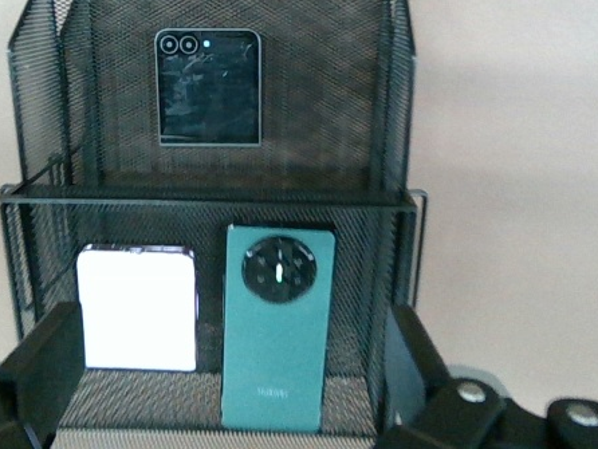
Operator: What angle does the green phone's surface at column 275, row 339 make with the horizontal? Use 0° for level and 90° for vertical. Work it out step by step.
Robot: Normal (right, down, forward): (0.01, 0.44, -0.90)
Up: (0.03, 0.41, -0.91)
Result: 2°
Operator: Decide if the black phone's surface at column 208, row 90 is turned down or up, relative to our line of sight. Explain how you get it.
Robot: Normal (right, down, forward): (0.05, 0.42, -0.91)
Result: down
